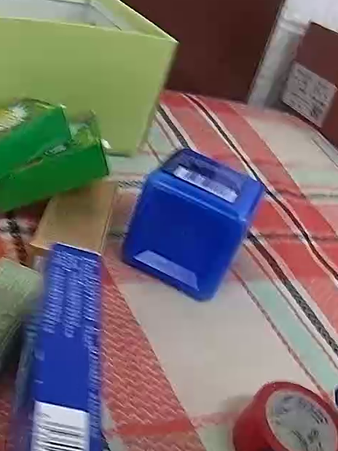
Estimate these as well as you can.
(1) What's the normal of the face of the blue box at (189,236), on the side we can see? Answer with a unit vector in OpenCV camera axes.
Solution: [-0.26, 0.41, -0.87]
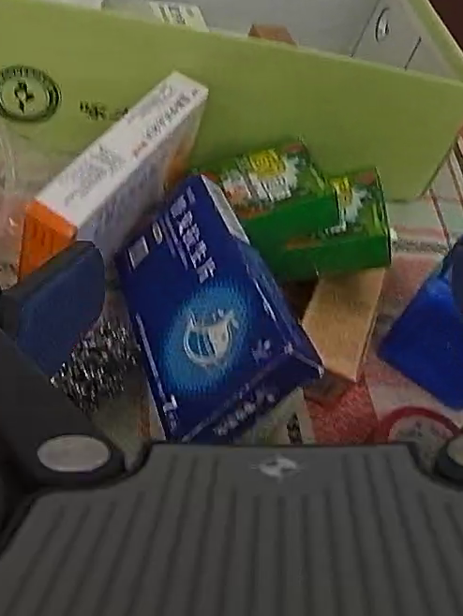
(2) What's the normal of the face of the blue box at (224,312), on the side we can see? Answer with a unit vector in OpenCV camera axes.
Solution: [-0.64, -0.39, -0.67]
